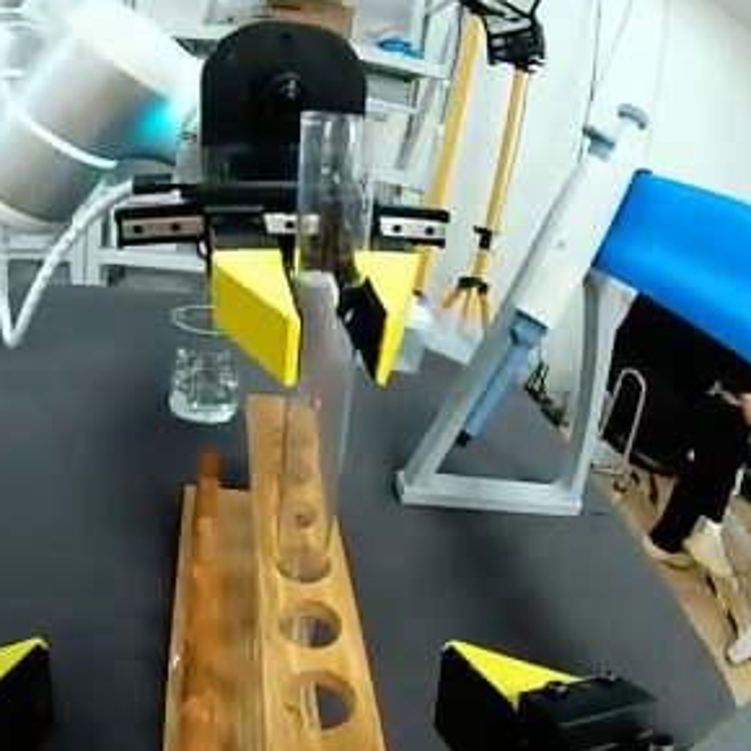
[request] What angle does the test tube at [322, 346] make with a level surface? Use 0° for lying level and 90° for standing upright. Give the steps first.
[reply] Ends: upper [336, 113]; lower [299, 581]
Axis, lower to upper (right, down, forward): [0.13, -0.92, -0.36]
Up: [0.22, -0.90, -0.37]
Result: 84 deg
